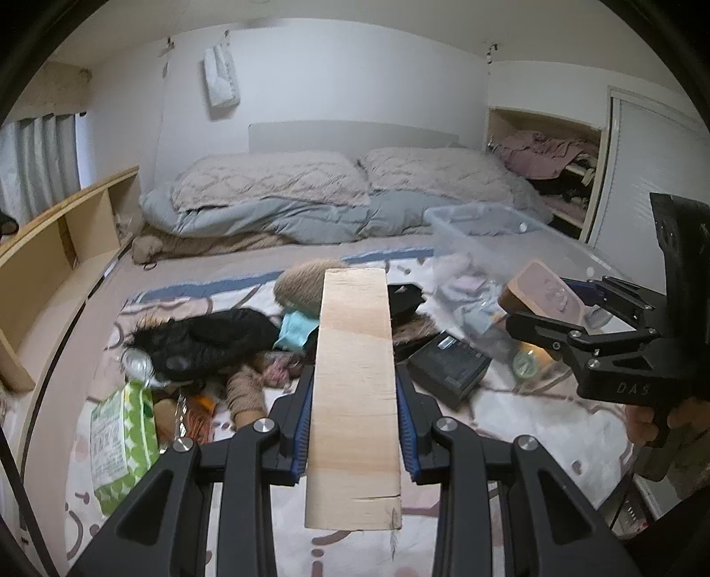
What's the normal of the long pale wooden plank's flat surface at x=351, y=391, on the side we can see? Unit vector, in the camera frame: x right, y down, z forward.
x=-0.05, y=-0.69, z=-0.72
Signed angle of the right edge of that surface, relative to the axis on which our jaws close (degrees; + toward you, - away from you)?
4
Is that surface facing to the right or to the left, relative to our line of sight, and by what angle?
4° left
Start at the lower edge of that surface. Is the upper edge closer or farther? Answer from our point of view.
farther
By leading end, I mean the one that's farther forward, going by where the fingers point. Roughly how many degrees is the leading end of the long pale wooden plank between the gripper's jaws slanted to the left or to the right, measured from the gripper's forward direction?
1° right
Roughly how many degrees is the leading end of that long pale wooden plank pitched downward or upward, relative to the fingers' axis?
35° up
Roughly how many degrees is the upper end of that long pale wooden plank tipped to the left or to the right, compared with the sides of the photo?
0°
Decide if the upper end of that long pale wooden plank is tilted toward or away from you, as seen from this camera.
away
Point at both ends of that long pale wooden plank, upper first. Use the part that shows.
x=355, y=268 and x=353, y=530
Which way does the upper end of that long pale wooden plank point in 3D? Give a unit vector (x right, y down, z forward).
x=0.00, y=-0.73, z=0.69
